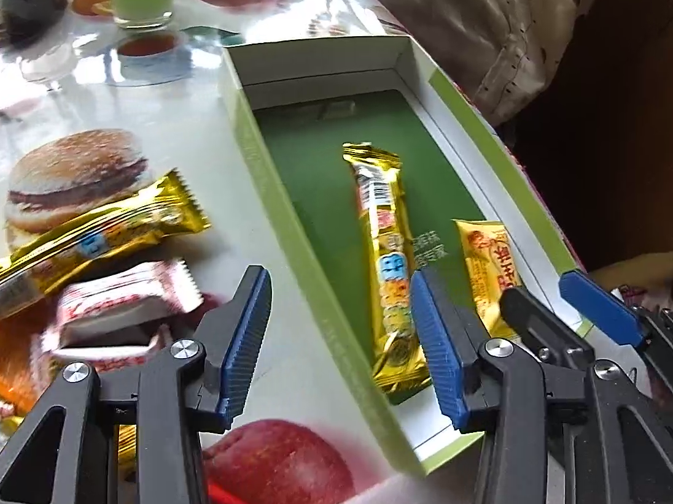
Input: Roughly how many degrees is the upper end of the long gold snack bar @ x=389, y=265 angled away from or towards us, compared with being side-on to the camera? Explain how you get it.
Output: Ends: upper x=374, y=139; lower x=400, y=391
Axis, lower to upper (right, down, forward): [-0.04, -0.92, 0.39]
Result: away by 23 degrees
